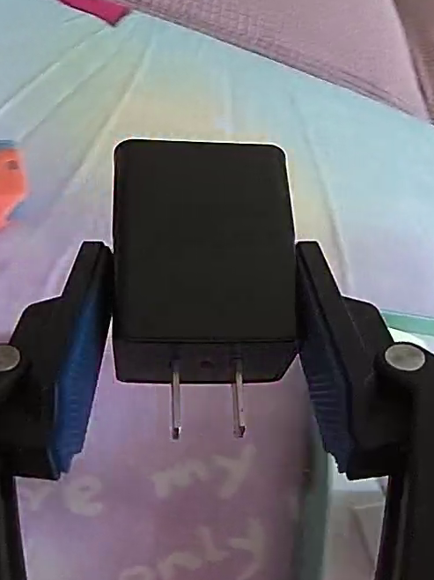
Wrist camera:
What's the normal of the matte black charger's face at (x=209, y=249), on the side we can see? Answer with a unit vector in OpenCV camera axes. x=0.14, y=-0.35, z=-0.93
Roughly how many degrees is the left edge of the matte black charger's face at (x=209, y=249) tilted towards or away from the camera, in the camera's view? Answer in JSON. {"direction": "towards", "degrees": 8}
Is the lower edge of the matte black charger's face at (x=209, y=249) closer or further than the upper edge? closer
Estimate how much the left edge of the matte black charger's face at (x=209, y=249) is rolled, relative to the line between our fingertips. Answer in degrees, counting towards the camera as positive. 5
